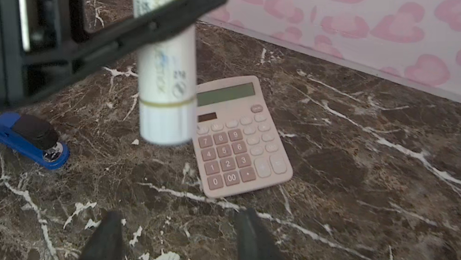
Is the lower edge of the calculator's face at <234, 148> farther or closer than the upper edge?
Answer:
closer
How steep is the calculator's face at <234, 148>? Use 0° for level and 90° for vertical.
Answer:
8 deg
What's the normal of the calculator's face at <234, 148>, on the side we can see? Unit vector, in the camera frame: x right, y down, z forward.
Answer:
[0.09, -0.44, -0.89]
